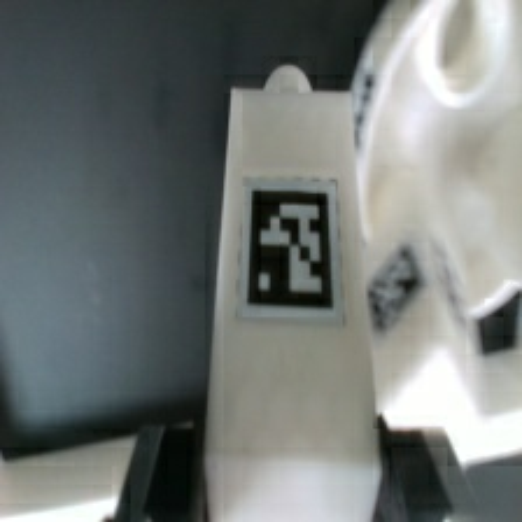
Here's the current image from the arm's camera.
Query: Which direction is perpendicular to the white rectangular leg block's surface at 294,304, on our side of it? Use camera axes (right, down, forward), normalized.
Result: x=0.03, y=-0.51, z=-0.86
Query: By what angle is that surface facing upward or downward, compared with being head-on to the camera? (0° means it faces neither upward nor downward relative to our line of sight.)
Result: 27 degrees upward
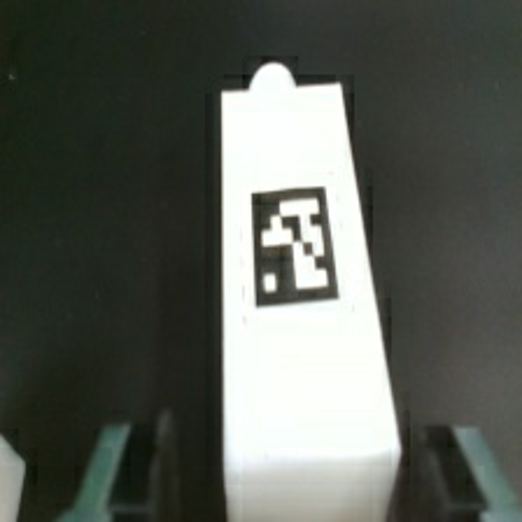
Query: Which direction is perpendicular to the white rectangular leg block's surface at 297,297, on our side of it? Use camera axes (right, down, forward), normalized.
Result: x=-0.01, y=-0.60, z=-0.80
